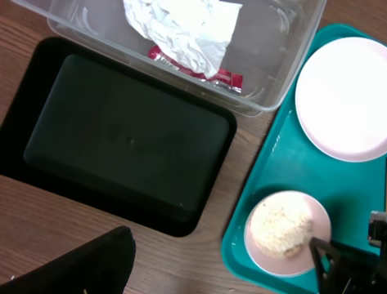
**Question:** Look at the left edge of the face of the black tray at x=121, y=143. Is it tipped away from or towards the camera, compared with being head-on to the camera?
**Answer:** away from the camera

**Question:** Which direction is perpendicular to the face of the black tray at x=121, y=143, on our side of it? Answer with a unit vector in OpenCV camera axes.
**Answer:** x=-0.13, y=0.03, z=-0.99

